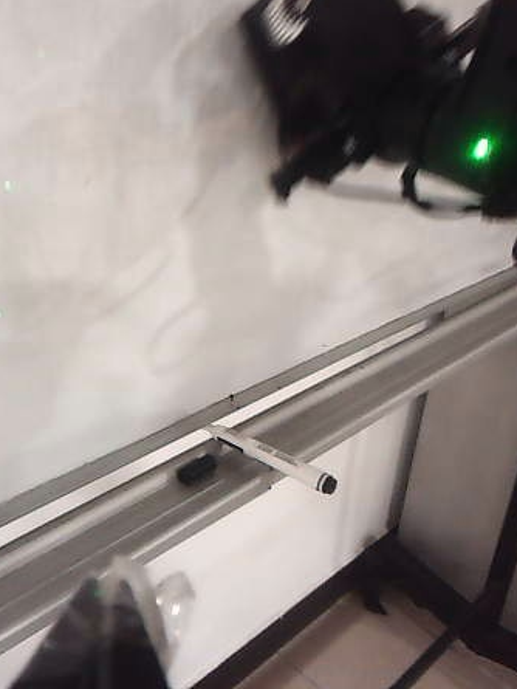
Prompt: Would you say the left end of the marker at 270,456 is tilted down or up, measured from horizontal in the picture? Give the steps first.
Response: Ends: left 207,425; right 335,488
Result: Up.

